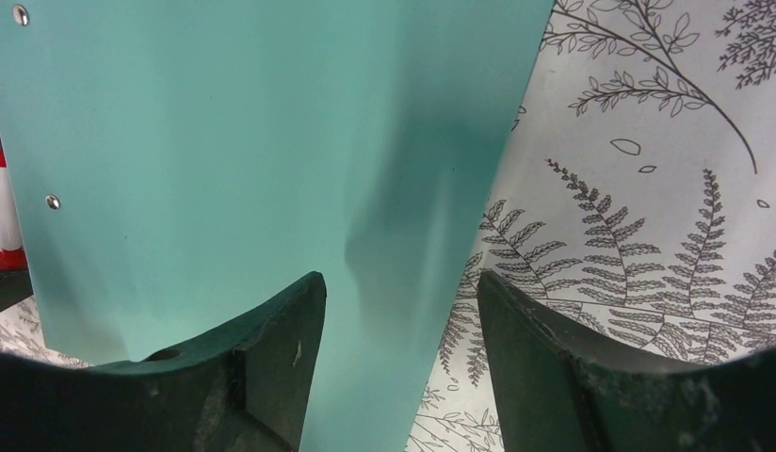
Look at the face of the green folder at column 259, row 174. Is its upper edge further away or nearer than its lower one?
nearer
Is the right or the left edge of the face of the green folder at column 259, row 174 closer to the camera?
right
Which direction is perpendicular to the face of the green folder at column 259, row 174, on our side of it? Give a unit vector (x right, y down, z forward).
(-0.34, 0.33, -0.88)
